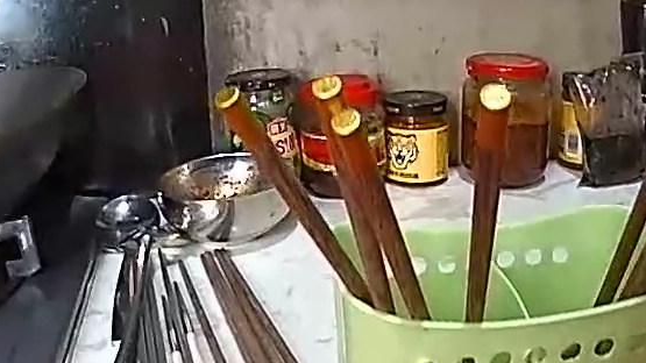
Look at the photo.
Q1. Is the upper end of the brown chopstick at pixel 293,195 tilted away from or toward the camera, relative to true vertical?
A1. toward

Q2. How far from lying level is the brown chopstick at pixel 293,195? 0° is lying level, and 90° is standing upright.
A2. 56°

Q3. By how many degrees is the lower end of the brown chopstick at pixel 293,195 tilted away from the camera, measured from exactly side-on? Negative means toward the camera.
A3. 45

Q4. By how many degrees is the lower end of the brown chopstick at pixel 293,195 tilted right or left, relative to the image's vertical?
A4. right by 35°

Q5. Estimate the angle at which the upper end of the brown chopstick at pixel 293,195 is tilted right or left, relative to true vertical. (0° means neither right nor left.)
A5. left by 24°

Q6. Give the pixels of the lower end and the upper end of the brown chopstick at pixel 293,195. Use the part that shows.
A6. 367,300 and 220,90

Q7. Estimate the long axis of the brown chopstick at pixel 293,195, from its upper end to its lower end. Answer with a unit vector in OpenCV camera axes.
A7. x=0.38, y=0.61, z=0.69

